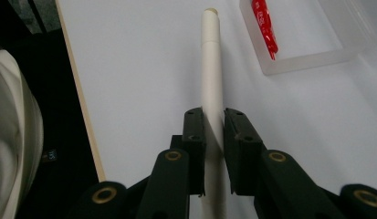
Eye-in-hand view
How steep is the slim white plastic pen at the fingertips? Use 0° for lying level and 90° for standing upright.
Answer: 4 degrees.
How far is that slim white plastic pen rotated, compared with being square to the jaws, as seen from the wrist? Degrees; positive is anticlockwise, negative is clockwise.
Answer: 1
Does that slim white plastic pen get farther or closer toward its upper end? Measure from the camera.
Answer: Farther.
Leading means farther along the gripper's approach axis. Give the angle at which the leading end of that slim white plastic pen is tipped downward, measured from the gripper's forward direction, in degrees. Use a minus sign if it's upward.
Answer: -57
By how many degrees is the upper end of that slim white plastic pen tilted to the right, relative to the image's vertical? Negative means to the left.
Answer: -2
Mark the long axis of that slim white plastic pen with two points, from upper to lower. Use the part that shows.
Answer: (209, 8) and (217, 218)
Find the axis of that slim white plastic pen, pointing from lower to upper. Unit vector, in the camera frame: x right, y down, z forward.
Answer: [0.00, -0.97, 0.26]
